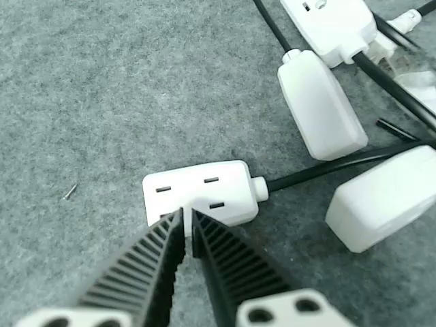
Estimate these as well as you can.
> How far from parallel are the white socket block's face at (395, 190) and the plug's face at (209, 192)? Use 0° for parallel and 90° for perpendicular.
15°
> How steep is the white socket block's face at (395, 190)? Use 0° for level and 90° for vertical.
10°
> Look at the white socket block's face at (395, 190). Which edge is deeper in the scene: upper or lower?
The upper edge
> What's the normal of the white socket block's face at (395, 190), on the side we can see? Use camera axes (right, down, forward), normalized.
[-0.18, -0.41, -0.89]
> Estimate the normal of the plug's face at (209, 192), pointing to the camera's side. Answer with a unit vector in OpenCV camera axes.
[0.02, -0.26, -0.97]
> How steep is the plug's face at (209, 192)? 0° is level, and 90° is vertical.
6°
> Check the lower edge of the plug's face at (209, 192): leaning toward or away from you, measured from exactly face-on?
Toward me
